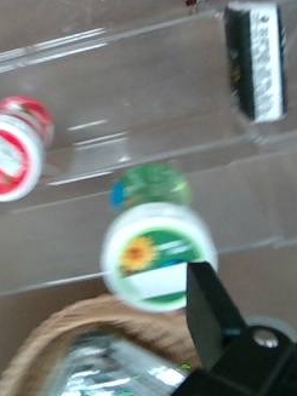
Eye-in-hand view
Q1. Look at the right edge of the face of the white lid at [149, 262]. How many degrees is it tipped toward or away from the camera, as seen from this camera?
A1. 3° toward the camera

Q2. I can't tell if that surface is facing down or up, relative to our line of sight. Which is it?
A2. Down

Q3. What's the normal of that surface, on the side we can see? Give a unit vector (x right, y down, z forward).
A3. x=-0.04, y=0.31, z=-0.95

